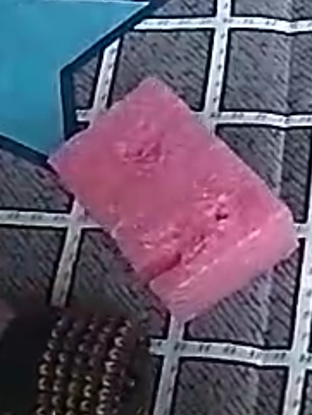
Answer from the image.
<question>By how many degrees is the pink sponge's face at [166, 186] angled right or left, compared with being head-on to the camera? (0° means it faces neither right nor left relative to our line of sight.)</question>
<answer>left by 20°</answer>
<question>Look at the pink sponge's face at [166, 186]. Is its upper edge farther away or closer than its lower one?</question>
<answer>farther away</answer>
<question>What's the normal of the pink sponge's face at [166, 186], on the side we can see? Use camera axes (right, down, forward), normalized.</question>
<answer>[-0.31, -0.47, -0.82]</answer>
